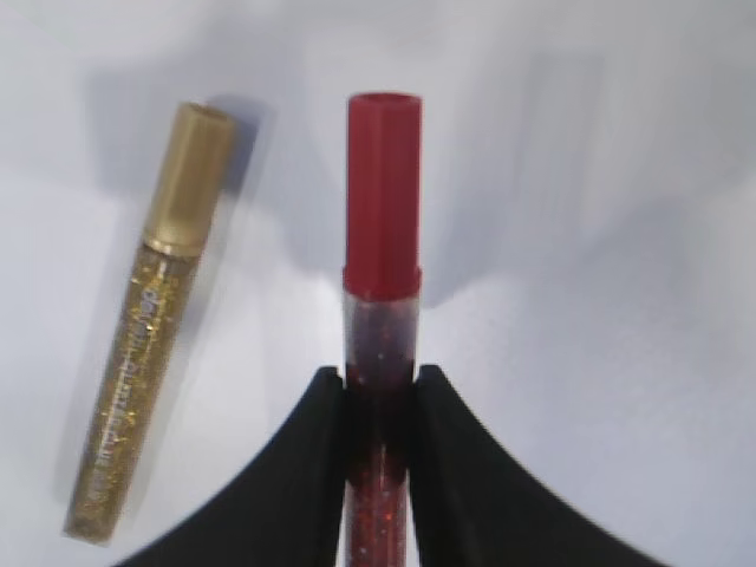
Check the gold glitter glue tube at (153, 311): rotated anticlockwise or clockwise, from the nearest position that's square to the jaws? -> clockwise
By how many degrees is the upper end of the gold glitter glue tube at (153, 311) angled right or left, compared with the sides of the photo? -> right by 16 degrees
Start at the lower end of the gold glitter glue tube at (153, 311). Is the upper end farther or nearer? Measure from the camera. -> nearer
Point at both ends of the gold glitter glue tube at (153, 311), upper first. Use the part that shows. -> (211, 108) and (87, 542)
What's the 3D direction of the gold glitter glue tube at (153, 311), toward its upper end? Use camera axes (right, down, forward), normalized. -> (0.37, -0.85, -0.38)
